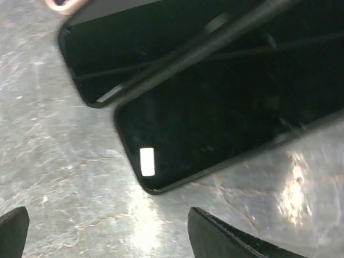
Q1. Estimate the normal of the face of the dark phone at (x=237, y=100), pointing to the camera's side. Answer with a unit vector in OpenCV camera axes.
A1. [-0.23, -0.04, -0.97]

